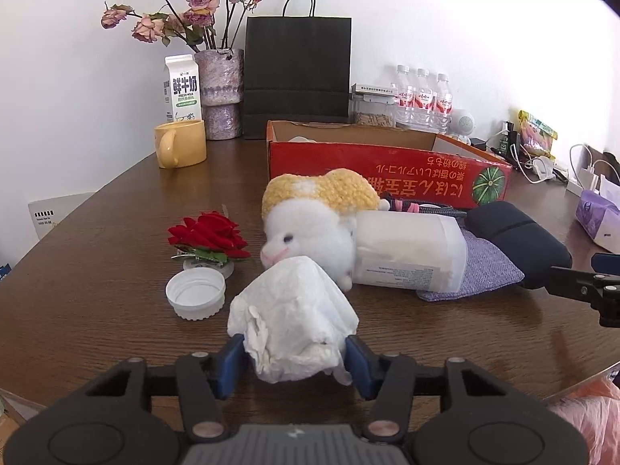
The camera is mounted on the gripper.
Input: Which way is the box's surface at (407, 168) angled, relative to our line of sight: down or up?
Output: down
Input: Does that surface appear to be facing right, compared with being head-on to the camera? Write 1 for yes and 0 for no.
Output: 1
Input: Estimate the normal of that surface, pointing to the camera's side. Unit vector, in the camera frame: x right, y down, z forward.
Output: x=0.12, y=0.49, z=-0.86
